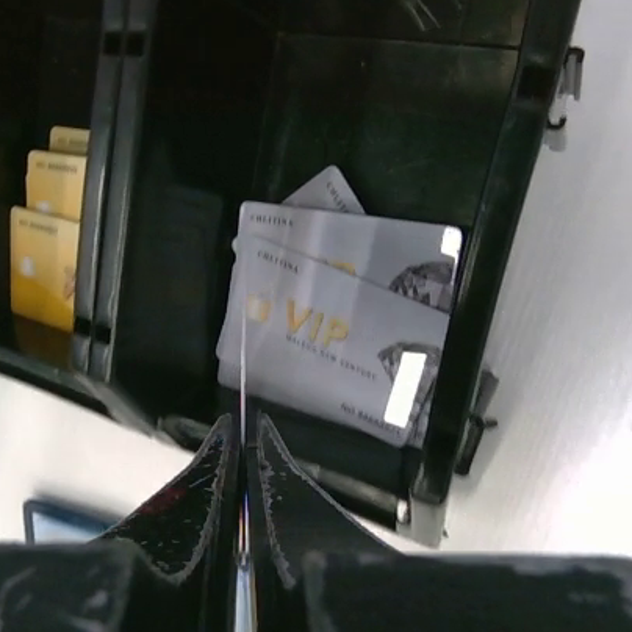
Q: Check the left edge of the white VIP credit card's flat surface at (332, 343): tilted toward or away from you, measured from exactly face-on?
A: away
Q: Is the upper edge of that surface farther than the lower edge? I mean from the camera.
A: no
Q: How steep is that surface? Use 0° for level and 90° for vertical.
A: 2 degrees
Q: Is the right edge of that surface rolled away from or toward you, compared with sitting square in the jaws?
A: toward
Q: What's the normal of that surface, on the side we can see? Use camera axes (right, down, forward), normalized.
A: [-0.34, 0.13, -0.93]
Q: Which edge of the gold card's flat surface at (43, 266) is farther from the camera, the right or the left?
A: left
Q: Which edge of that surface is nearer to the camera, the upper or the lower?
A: upper
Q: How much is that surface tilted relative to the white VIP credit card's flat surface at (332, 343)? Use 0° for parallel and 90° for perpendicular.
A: 2 degrees
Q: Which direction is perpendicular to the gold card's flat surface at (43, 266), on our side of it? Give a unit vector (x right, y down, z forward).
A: [-0.33, 0.17, -0.93]
